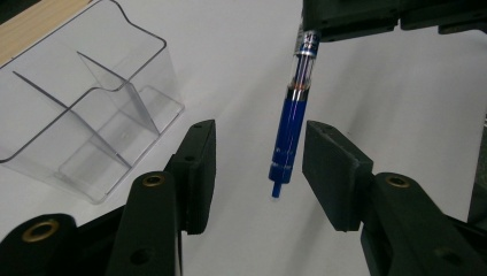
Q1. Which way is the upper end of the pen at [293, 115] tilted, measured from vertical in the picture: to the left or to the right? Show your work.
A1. Ends: upper [312, 27]; lower [274, 197]
Result: Right

